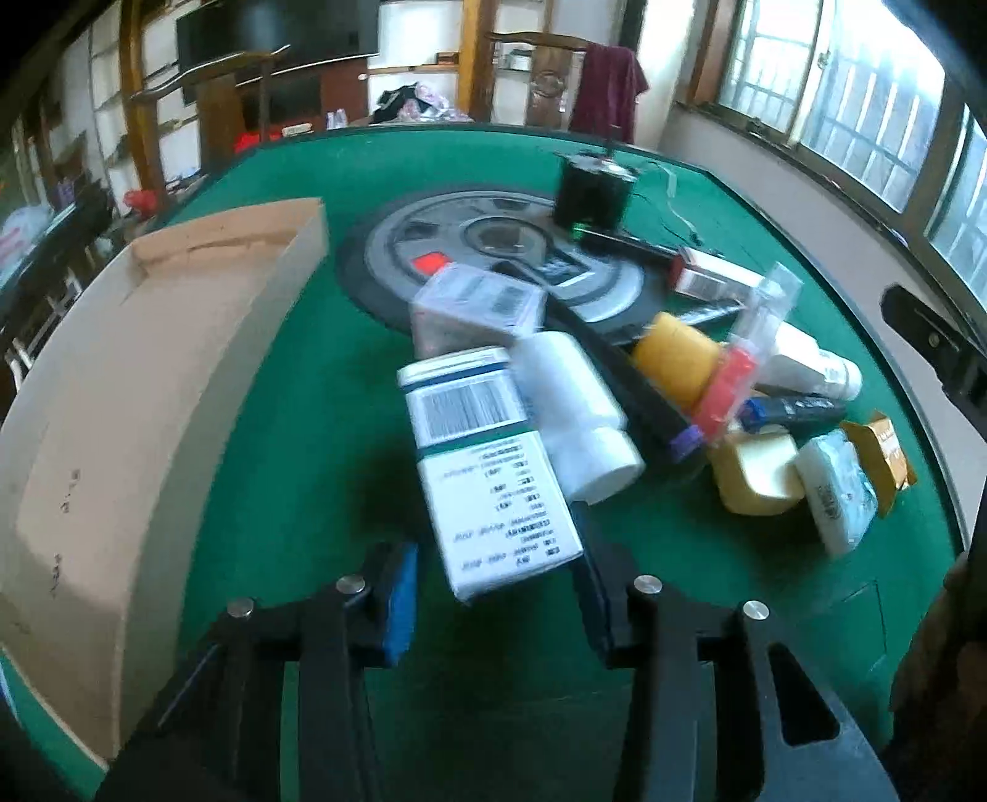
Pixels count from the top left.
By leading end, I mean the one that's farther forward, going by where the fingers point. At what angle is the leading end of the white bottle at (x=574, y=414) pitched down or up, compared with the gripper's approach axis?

Up by 41°.

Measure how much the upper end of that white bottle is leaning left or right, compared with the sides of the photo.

Left by 24°.

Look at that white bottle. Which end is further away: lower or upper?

The upper end.

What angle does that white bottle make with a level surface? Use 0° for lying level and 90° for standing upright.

1°.

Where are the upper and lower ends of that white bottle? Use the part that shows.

(x=535, y=332) and (x=610, y=497)

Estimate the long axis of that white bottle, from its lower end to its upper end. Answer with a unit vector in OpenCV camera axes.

[-0.26, -0.78, 0.57]

